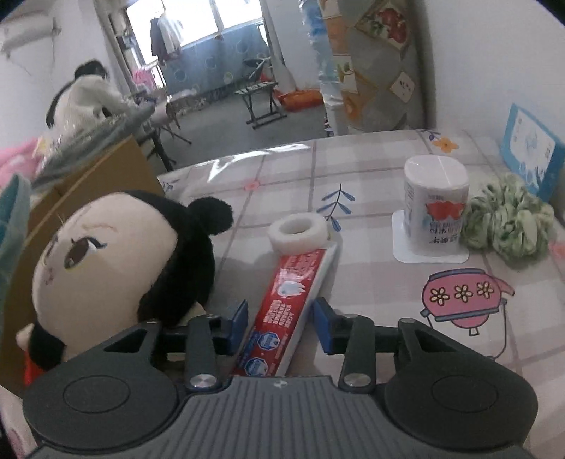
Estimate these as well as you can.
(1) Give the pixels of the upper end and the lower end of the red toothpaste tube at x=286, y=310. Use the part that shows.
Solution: x=317, y=235 and x=253, y=384
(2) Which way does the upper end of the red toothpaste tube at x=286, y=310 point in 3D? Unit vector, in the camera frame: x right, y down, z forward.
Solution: x=0.36, y=-0.65, z=0.67
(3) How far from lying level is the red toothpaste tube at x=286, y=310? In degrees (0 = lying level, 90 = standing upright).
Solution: 5°.
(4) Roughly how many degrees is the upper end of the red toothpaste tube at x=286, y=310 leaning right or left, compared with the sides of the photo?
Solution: 23° right.
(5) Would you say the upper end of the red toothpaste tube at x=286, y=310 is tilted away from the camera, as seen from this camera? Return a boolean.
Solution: True
